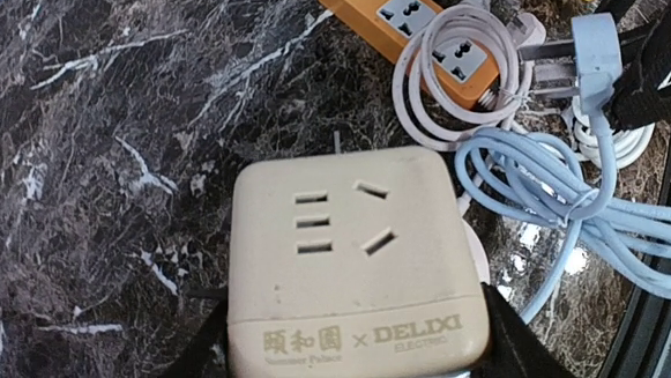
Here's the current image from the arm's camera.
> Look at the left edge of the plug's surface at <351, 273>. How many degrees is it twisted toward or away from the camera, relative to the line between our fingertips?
1° toward
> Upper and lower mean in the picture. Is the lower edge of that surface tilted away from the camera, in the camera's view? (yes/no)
no
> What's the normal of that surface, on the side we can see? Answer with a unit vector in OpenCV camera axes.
[-0.05, -0.52, -0.85]
